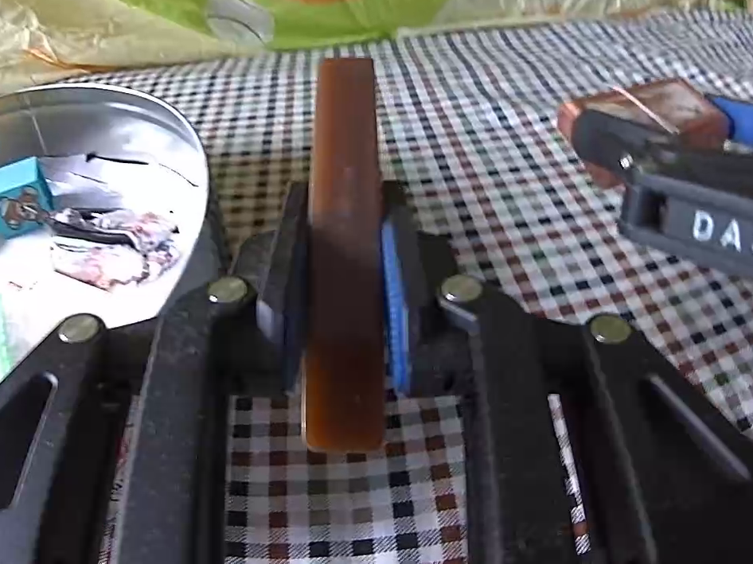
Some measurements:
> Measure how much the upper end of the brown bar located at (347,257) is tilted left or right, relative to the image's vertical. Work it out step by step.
Ends: upper (350,58); lower (343,452)
Result: 1 degree right
